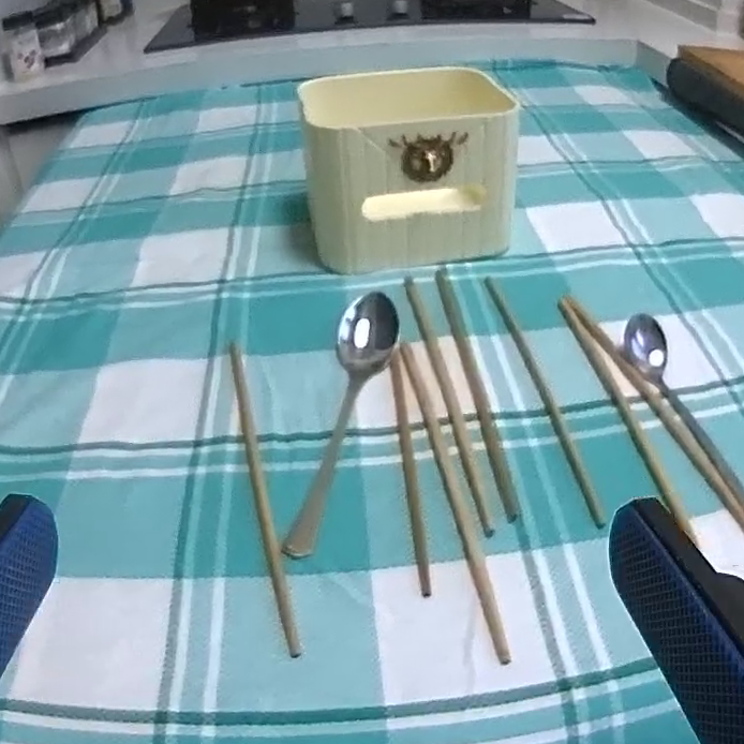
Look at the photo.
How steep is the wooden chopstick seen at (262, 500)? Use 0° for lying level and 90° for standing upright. 0°
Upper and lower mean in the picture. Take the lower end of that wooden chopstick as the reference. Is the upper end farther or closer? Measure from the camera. farther
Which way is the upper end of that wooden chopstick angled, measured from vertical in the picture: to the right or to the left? to the left
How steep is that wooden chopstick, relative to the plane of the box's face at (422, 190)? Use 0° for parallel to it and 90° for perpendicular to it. 85°
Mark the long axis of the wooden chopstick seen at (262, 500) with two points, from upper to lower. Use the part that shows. (233, 342) and (295, 657)
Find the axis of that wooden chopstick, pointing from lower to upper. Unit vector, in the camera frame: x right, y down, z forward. [-0.27, -0.63, 0.73]
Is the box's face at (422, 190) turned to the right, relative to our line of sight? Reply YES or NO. YES
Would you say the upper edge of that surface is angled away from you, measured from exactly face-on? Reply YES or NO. NO
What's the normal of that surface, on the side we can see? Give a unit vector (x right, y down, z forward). [0.18, 0.66, -0.73]
